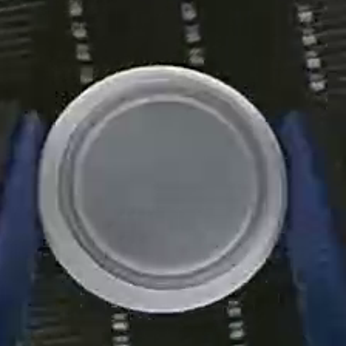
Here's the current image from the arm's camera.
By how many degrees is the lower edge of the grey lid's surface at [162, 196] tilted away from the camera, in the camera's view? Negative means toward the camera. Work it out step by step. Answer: Normal (right, down, forward): x=-0.04, y=0.04, z=-1.00
Result: 4
